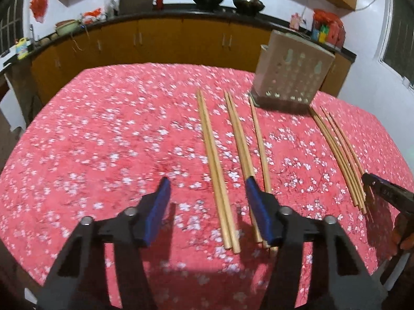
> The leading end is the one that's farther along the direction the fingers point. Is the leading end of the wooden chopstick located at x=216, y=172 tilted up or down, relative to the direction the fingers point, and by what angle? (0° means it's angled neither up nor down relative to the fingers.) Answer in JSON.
{"direction": "up", "degrees": 31}
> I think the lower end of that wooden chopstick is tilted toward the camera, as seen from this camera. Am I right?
Yes.
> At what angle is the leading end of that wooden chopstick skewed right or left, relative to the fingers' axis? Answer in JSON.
{"direction": "left", "degrees": 10}
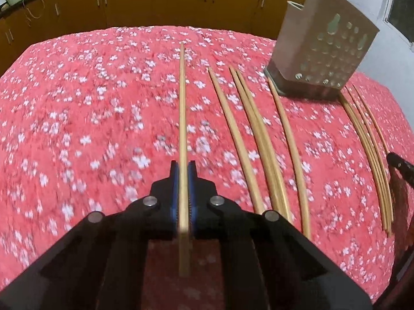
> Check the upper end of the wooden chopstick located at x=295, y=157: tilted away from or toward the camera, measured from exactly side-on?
Away.
